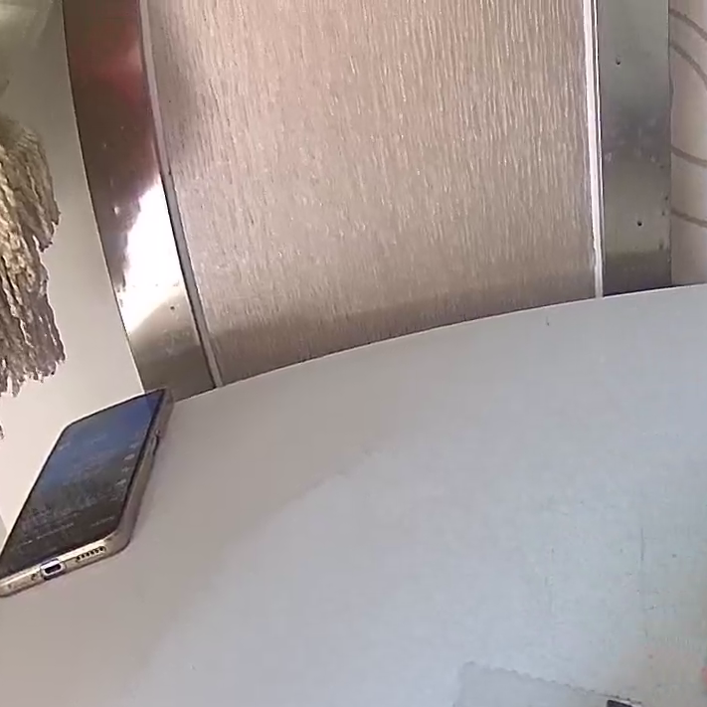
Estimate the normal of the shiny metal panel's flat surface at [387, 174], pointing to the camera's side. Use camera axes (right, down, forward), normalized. (0.02, 0.32, -0.95)
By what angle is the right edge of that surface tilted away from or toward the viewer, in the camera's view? 3° away
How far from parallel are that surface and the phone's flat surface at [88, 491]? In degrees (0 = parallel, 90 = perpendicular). 88°
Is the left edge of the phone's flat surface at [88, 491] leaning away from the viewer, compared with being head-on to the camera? yes
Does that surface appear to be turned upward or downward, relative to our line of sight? up
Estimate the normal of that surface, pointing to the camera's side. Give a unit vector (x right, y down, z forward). (-0.20, -0.92, -0.35)
